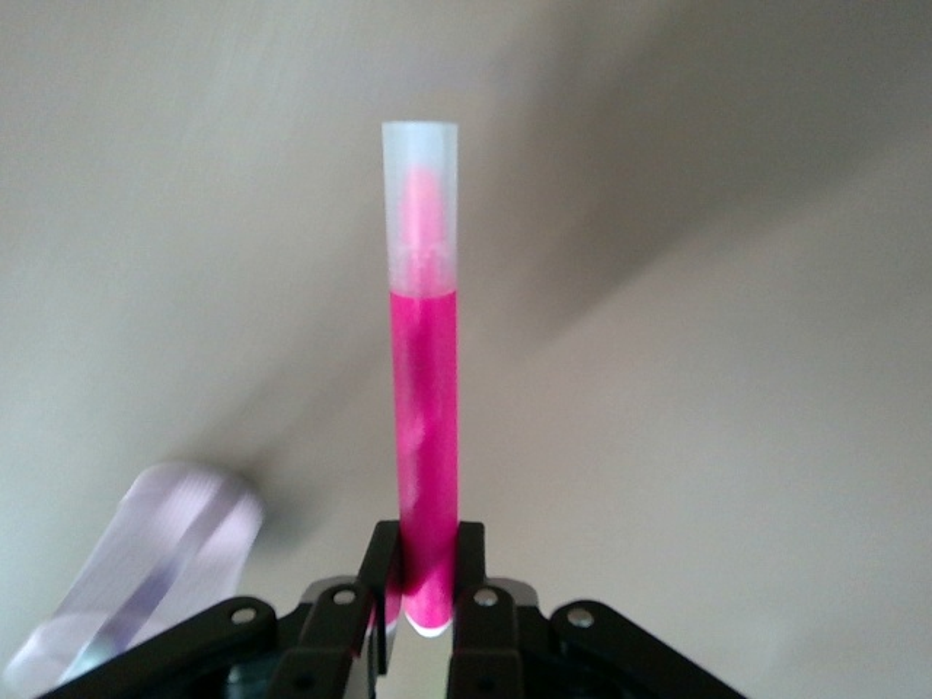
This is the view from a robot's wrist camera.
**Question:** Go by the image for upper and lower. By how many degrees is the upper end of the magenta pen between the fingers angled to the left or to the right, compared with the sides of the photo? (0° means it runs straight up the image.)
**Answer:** 1° to the left

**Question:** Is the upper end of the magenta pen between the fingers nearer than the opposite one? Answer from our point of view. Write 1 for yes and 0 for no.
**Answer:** 1

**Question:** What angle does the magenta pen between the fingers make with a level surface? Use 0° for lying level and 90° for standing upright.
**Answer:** 19°

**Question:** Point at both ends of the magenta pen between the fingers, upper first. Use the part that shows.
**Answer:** (419, 122) and (430, 635)

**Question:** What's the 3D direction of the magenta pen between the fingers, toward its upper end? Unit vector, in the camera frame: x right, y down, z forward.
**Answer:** [0.00, -0.95, -0.31]

